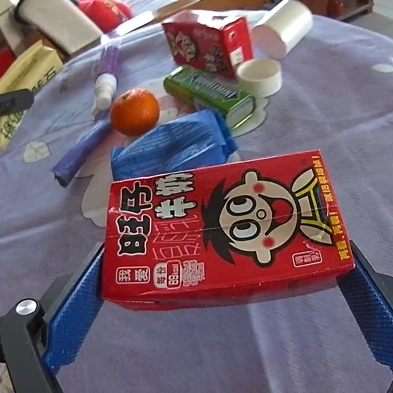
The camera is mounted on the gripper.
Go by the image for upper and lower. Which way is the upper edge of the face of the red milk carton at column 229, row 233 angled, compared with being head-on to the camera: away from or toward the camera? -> Away
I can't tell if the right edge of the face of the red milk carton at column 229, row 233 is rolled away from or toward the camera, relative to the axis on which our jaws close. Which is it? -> Toward
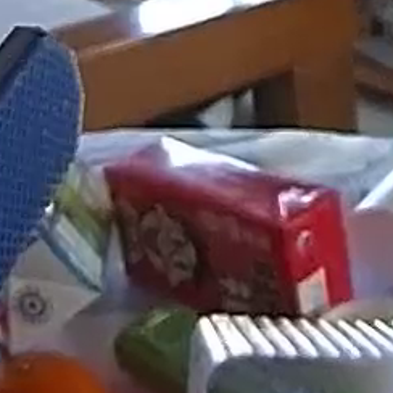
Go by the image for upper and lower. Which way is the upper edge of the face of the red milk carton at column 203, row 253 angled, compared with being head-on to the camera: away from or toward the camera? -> Toward
